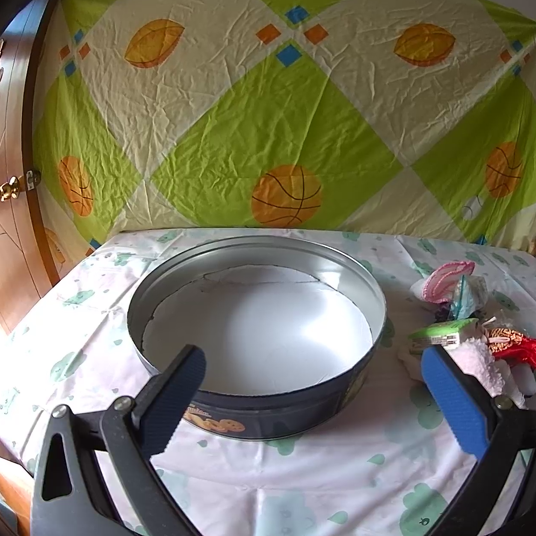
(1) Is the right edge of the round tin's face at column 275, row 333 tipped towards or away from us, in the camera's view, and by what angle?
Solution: towards by 2°
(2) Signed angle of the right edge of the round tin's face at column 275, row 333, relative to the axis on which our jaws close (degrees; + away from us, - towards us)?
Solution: 3
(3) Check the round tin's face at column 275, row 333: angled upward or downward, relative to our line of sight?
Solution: up
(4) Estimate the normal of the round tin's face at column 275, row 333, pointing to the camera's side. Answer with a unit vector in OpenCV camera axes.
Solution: [-0.03, -0.86, -0.51]
